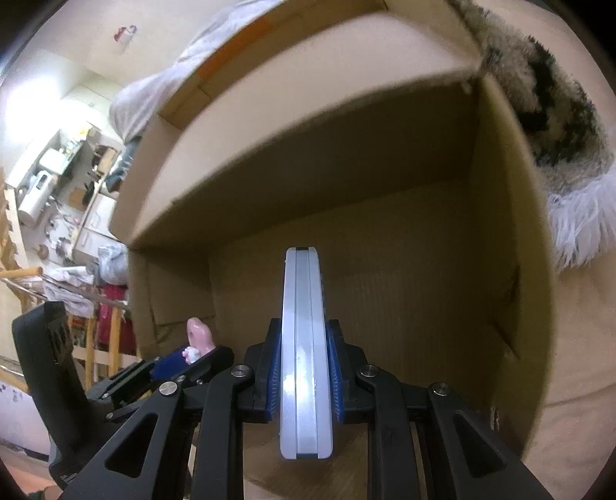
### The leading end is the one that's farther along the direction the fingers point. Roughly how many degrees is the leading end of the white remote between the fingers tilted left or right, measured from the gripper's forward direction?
2° left

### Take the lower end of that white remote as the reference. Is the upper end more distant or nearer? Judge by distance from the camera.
more distant

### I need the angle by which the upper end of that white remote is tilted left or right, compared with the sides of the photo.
2° left

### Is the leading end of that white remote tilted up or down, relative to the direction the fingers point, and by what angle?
31° up

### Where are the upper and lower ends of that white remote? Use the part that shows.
[300, 247] and [308, 459]

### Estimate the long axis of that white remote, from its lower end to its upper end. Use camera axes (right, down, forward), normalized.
x=-0.04, y=-0.66, z=0.75

